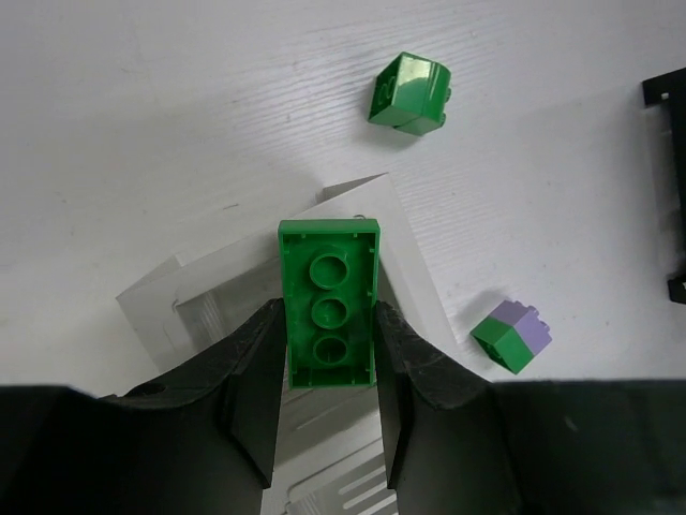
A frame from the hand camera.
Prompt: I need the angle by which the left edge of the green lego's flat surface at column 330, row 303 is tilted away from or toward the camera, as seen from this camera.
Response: 2 degrees toward

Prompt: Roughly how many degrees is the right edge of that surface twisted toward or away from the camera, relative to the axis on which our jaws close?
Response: 4 degrees away

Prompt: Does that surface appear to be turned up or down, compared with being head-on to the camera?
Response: down

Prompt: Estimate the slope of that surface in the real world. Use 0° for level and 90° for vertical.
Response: 20 degrees

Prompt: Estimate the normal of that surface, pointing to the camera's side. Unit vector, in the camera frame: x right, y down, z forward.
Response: [0.06, 0.42, -0.91]

